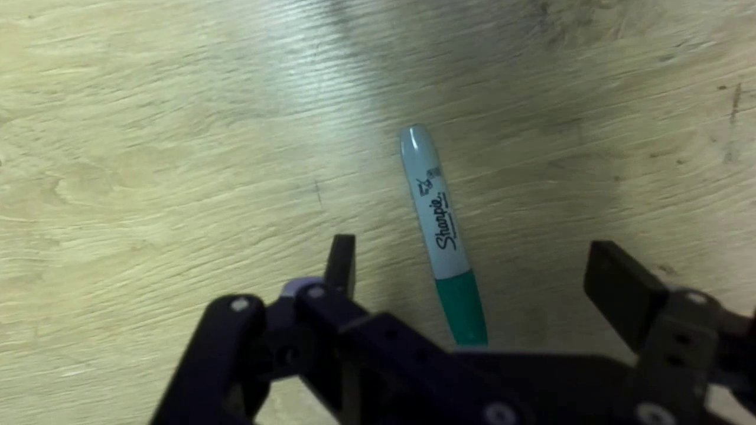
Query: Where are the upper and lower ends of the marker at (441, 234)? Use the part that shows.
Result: (411, 125) and (472, 347)
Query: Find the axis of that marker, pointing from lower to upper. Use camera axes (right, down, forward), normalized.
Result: (-0.28, -0.95, -0.11)
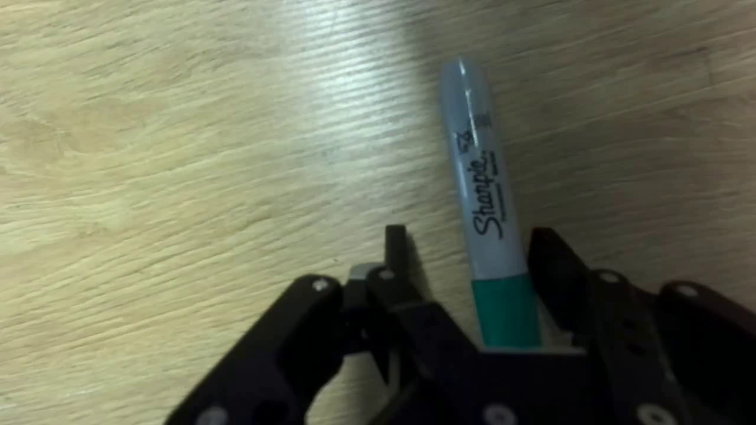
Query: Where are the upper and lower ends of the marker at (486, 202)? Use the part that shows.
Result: (458, 57) and (514, 348)
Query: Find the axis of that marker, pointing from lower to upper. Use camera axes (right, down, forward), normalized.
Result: (-0.16, -0.98, 0.13)
